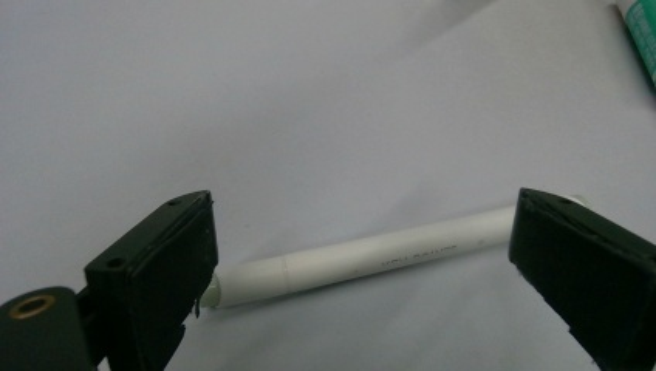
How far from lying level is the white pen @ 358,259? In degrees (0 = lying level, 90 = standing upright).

1°

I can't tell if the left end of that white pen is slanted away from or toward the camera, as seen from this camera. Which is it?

toward

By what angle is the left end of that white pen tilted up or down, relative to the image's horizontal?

down by 13°

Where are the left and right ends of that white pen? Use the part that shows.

200,294 and 522,222

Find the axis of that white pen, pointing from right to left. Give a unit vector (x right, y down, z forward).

x=-0.97, y=0.18, z=-0.17

